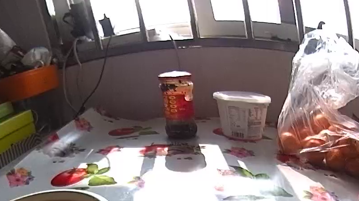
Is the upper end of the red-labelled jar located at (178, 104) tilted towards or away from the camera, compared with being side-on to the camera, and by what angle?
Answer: Towards the camera by 10 degrees
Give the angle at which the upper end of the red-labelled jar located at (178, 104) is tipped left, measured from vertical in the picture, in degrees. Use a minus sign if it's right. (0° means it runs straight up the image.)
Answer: 6
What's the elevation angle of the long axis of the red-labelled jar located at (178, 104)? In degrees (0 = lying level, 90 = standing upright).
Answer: 89 degrees
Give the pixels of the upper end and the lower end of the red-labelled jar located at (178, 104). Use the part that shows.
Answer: (174, 71) and (181, 139)
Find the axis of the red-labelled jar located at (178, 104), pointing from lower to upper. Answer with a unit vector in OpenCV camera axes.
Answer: x=-0.07, y=-0.98, z=-0.16
